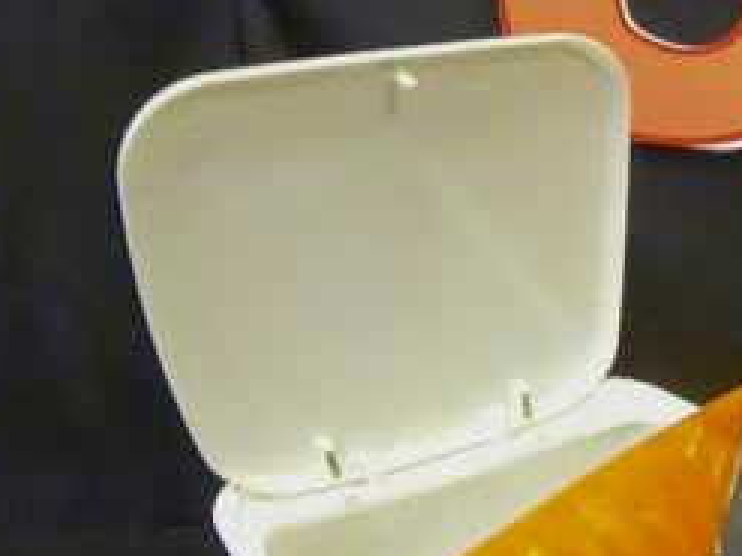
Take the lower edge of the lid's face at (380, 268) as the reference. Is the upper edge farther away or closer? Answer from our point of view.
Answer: Closer.
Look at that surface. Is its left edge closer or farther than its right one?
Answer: Closer.
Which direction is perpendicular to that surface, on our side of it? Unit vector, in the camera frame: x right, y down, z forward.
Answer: (0.41, 0.38, -0.83)
